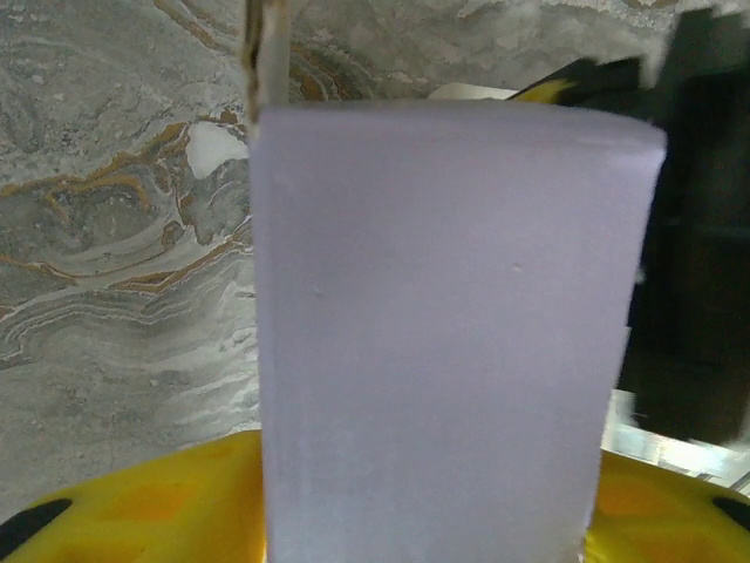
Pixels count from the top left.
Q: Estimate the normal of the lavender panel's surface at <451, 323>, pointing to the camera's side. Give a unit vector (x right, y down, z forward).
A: (-0.02, 0.27, -0.96)
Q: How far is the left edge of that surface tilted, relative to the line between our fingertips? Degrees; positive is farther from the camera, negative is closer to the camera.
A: 0
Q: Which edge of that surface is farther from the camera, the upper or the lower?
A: lower
